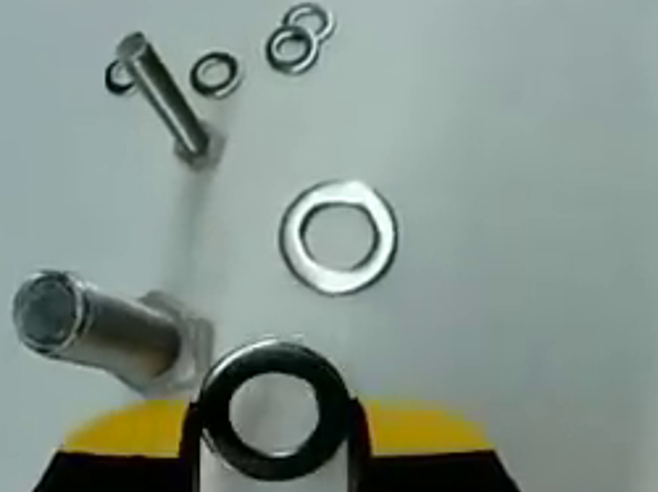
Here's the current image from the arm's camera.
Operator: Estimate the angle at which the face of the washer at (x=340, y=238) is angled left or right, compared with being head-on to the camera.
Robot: left by 4°
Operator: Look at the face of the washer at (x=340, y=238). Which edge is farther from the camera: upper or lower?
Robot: upper
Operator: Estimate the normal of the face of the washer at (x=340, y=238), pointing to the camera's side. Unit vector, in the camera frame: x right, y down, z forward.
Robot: [-0.09, -0.28, -0.96]
